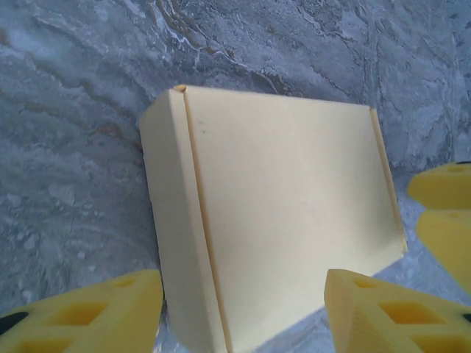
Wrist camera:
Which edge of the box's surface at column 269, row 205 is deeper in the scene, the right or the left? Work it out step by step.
Normal (right, down, forward): (0.58, -0.15, -0.80)
Result: Right.
